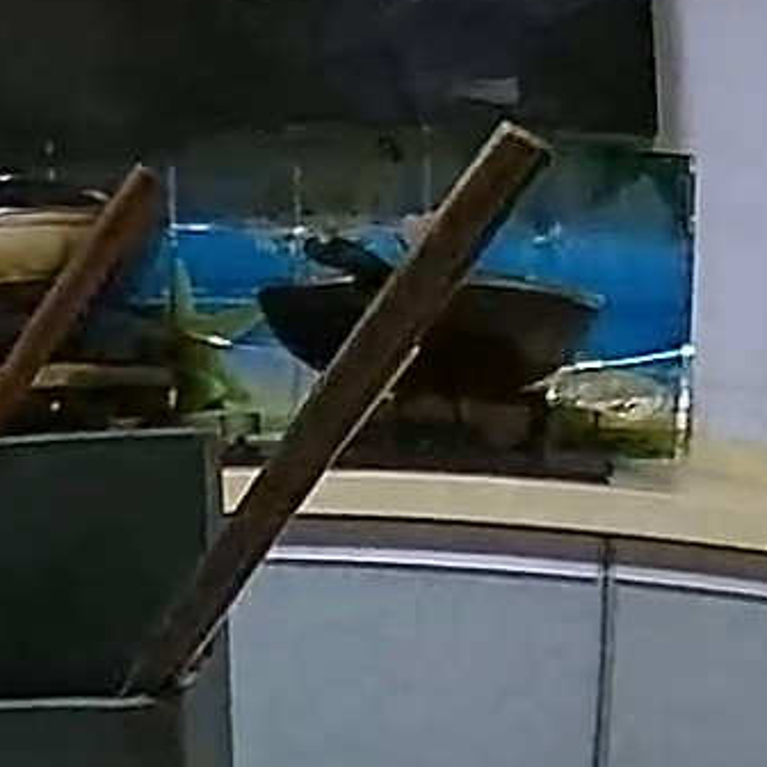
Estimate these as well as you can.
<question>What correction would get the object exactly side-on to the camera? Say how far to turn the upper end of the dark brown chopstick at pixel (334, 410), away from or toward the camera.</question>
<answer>turn it away from the camera by 17°</answer>
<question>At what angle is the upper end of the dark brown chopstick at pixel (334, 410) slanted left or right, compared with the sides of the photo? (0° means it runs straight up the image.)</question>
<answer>right by 35°</answer>
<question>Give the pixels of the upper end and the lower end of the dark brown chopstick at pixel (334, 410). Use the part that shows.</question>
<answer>(534, 135) and (142, 698)</answer>
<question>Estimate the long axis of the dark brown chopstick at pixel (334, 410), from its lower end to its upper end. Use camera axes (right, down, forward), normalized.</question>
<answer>(0.54, -0.80, -0.24)</answer>
